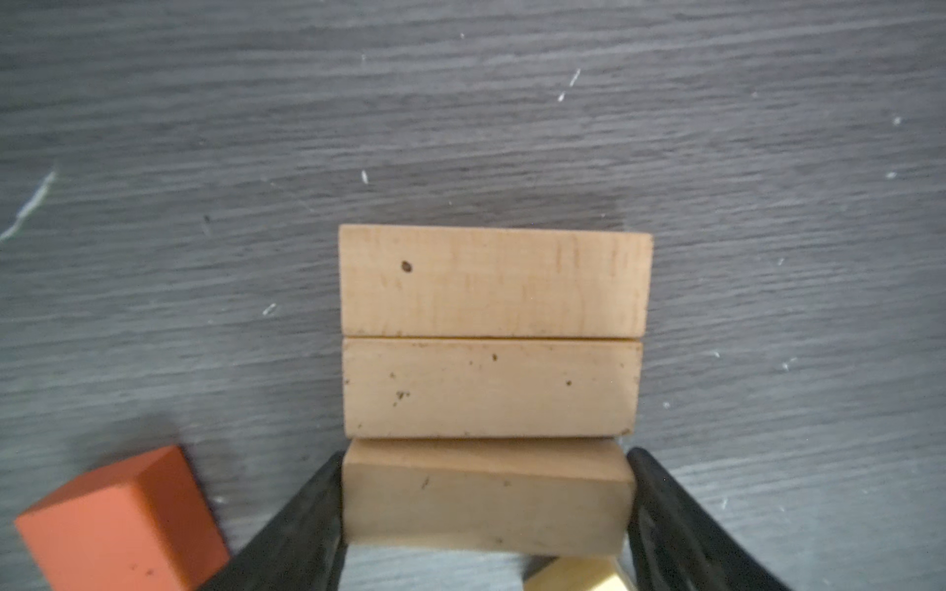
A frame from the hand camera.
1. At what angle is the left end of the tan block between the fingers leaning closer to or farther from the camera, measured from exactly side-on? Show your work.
Ends: left (339, 485); right (635, 493)
Axis, right to left (right, down, forward): (-1.00, -0.03, 0.01)
Result: closer by 3 degrees
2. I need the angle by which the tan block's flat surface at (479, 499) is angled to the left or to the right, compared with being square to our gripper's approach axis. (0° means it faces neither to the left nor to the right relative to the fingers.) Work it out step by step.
Normal (right, down, forward): (-0.04, 0.12, -0.99)
Fingers: (0.01, -0.48, 0.88)
Result: left by 2 degrees
